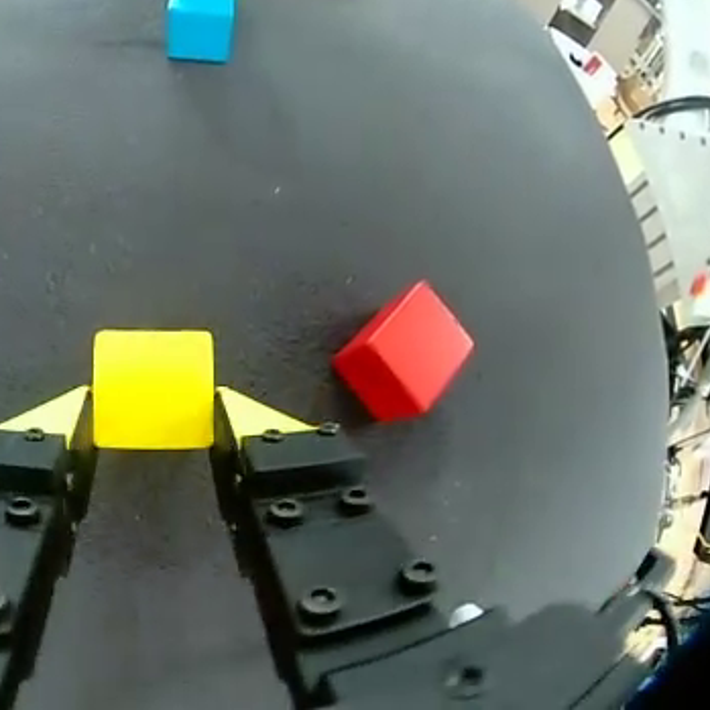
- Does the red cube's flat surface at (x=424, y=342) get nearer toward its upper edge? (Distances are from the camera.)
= nope
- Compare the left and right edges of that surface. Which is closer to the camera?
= the left edge
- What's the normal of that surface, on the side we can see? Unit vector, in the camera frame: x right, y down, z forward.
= (0.41, -0.22, -0.88)
